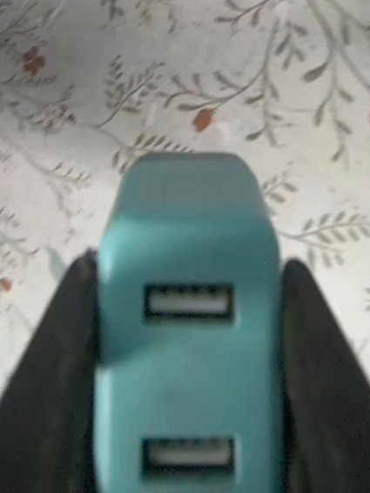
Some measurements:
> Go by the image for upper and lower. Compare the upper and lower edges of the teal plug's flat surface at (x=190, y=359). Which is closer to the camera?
Upper.
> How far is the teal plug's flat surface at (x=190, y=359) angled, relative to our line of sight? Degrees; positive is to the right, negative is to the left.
-1
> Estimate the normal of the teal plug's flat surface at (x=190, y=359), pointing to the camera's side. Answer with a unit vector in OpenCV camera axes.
(-0.02, 0.31, -0.95)
